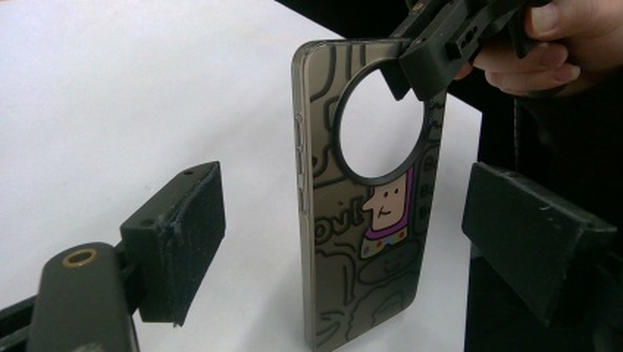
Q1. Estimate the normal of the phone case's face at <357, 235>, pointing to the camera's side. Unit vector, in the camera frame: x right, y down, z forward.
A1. [0.48, 0.33, -0.81]

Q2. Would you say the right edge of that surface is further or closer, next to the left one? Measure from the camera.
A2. further

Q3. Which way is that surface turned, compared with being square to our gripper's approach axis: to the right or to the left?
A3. to the right

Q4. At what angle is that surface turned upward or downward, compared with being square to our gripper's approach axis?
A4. 5 deg downward

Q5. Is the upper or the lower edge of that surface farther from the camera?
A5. the lower edge

